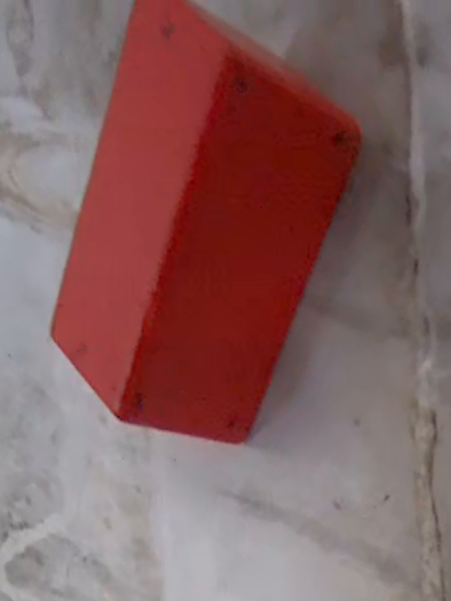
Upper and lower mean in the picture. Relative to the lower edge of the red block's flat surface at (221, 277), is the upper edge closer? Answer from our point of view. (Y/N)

Y

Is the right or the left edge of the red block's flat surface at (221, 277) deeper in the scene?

right

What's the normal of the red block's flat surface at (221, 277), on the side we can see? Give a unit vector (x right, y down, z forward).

(0.44, 0.42, -0.79)

